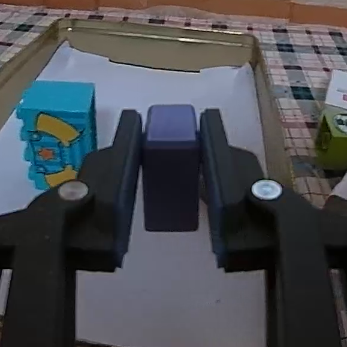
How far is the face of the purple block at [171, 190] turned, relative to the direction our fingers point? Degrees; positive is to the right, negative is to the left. 0
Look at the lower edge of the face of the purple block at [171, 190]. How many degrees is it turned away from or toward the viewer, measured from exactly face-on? away by 44°
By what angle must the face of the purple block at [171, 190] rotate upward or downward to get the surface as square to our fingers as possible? turn it up by 3°
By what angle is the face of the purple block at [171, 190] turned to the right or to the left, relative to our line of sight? right by 2°
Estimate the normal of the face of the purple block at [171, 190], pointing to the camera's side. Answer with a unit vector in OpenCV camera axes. (0.02, 0.66, -0.75)
